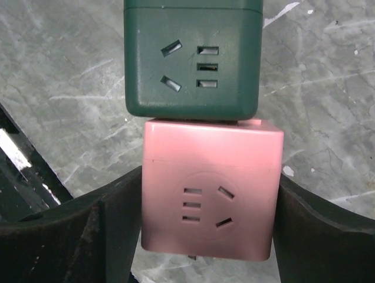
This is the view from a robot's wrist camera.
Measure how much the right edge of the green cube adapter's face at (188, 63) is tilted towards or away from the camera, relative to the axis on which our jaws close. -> 2° towards
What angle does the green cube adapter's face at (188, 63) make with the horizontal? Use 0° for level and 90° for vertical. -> 6°
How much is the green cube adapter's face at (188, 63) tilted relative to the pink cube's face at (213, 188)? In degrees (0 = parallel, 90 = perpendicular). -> 4°
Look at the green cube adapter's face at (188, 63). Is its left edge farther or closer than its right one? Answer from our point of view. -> farther
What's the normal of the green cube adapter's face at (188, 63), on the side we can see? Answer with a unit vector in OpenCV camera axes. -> (-0.15, 0.08, -0.99)
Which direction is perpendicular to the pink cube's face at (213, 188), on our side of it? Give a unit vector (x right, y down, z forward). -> (-0.15, 0.14, -0.98)
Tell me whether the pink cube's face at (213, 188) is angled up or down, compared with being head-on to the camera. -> down
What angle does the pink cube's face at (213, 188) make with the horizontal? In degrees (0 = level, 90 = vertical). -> 2°
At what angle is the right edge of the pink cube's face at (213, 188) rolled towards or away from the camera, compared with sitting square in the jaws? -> 2° towards
